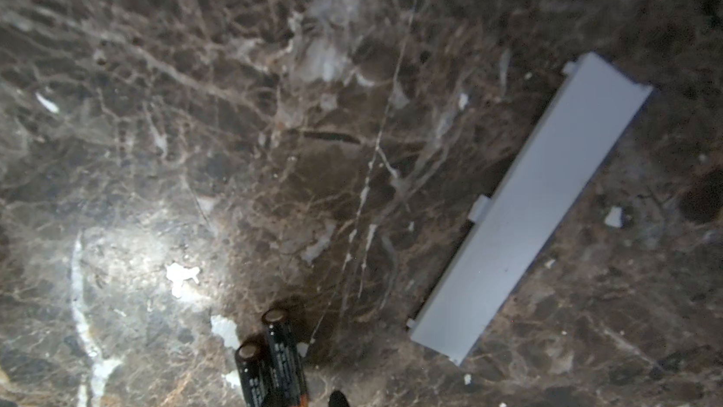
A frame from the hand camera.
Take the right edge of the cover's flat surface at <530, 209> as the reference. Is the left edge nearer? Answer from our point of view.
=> yes
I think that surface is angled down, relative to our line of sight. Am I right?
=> yes
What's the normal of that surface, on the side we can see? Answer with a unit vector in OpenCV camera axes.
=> (0.23, 0.19, -0.96)
